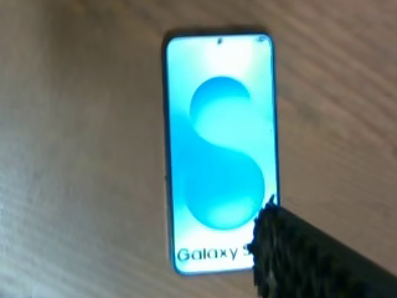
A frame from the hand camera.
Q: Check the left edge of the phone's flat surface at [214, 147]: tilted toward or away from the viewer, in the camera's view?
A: toward the viewer
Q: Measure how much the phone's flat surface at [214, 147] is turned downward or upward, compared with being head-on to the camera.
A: 9 degrees downward
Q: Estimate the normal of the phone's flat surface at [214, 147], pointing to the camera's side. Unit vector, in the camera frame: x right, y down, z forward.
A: x=0.35, y=0.16, z=-0.93
